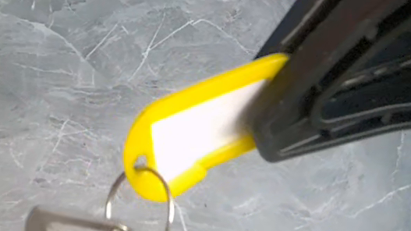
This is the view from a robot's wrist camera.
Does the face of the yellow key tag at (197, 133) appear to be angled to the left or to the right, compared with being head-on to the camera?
Right
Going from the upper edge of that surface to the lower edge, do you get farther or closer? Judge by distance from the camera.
Farther
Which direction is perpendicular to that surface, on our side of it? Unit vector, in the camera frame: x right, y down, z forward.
(0.48, 0.52, -0.70)
